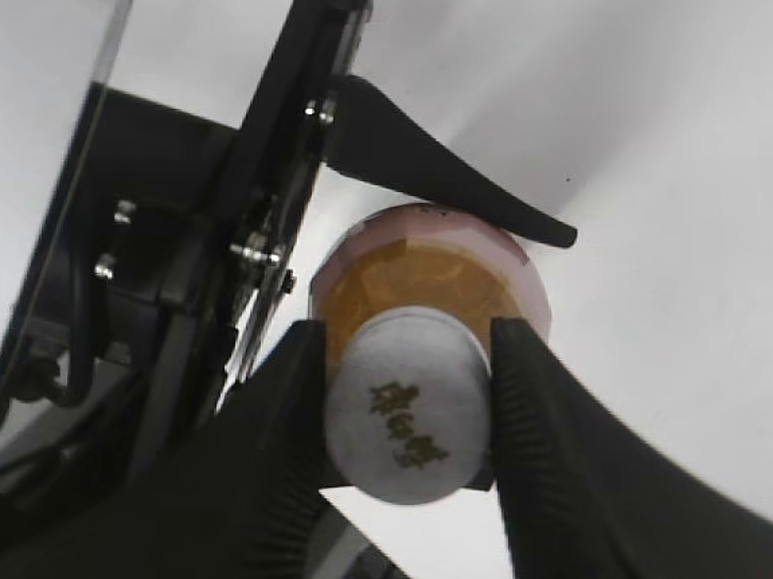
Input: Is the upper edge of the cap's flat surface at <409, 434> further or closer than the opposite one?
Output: Closer.
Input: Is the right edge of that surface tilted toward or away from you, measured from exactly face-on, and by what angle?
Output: Away by 3 degrees.
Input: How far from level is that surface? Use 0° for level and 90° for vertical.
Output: 9 degrees.
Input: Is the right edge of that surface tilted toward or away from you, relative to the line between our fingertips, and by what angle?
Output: Away by 2 degrees.
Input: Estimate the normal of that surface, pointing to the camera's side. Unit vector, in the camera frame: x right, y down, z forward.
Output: x=0.02, y=0.23, z=-0.97
